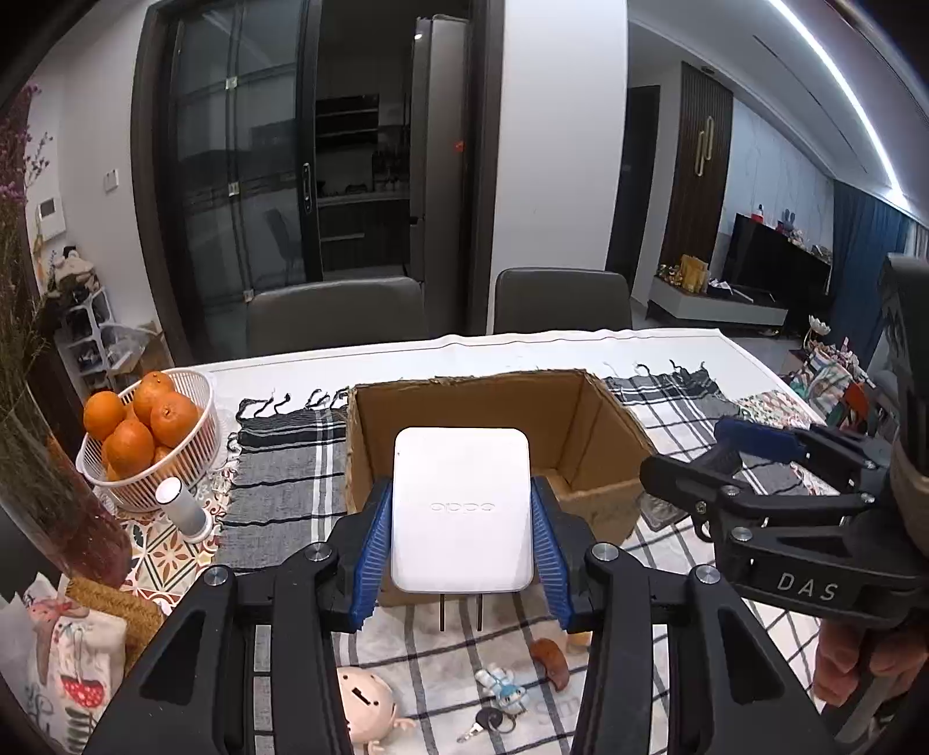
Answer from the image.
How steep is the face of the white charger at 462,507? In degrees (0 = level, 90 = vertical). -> 30°
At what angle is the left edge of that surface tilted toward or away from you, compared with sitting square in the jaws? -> 4° toward
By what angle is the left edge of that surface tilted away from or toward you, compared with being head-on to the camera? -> 5° toward
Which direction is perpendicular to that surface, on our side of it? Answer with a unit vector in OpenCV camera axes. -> (0.10, -0.45, -0.89)
